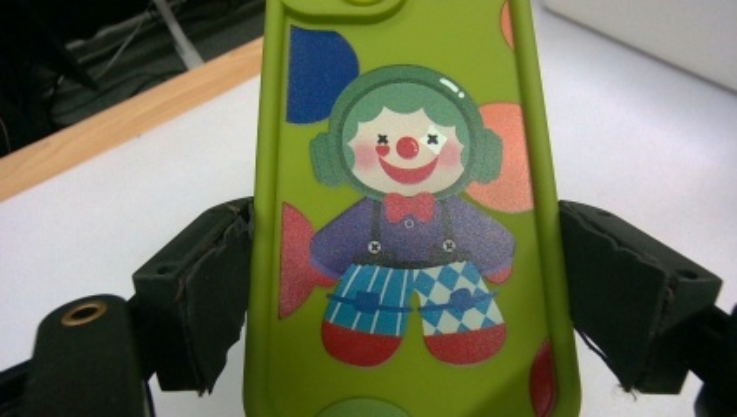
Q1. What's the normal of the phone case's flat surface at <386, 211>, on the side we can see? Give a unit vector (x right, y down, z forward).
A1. (0.01, -0.22, -0.97)

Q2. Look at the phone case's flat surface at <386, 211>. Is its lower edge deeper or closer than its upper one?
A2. closer

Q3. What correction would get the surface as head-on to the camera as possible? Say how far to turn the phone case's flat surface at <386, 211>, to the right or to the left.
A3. turn it 3 degrees left

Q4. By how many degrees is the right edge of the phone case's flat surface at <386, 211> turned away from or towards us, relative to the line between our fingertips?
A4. 1 degree away

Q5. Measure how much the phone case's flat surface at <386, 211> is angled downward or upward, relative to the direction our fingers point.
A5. 30 degrees up

